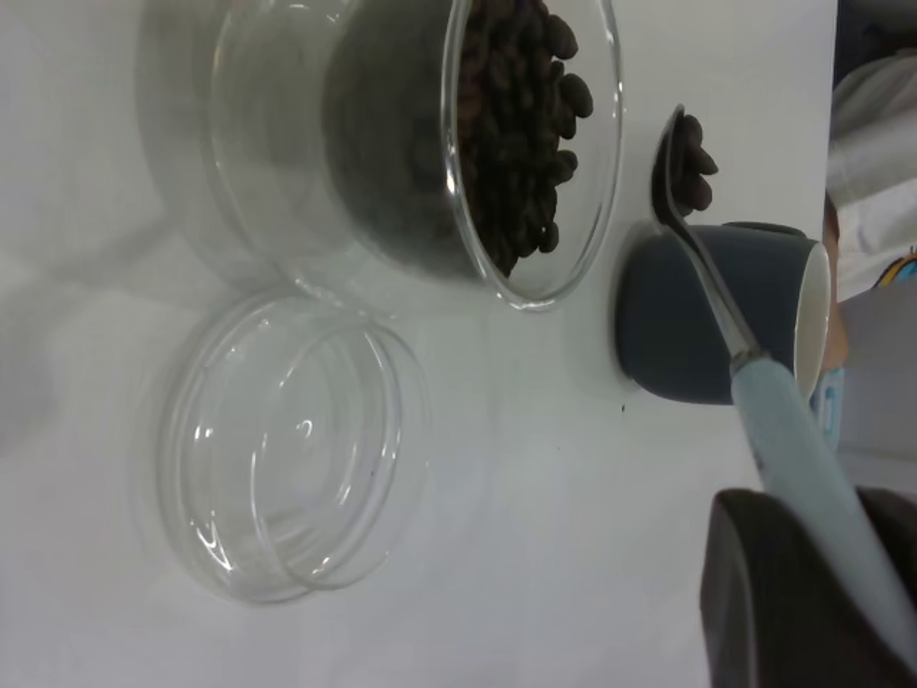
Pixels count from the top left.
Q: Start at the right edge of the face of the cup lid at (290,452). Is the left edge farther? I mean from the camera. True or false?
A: False
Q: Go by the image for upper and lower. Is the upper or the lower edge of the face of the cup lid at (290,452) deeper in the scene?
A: Lower
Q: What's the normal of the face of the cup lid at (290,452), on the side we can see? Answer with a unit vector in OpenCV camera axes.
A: (0.84, 0.10, -0.54)
